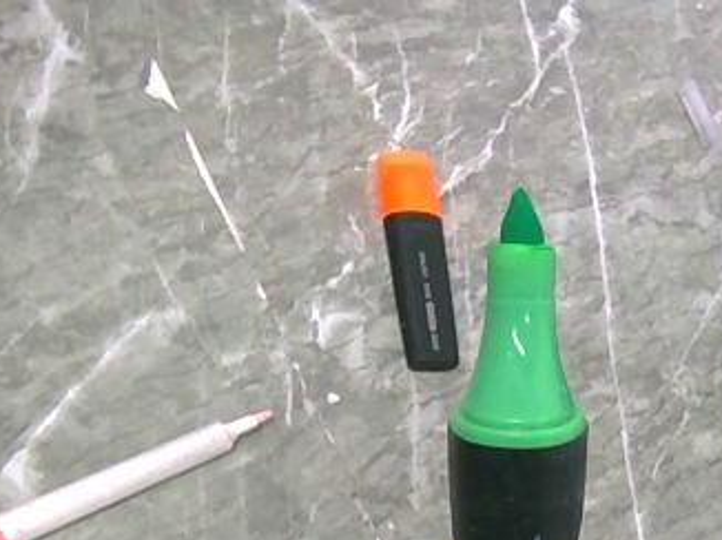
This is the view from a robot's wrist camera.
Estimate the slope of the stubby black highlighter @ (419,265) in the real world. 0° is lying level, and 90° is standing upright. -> 4 degrees
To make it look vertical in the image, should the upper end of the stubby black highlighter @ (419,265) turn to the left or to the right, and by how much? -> Turn it 7 degrees right
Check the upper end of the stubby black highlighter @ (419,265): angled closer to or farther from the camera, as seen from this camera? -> Farther
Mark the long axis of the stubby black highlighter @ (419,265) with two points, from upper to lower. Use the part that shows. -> (405,150) and (432,372)
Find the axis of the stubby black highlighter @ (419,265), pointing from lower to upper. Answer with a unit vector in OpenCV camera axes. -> x=-0.07, y=-0.88, z=0.47
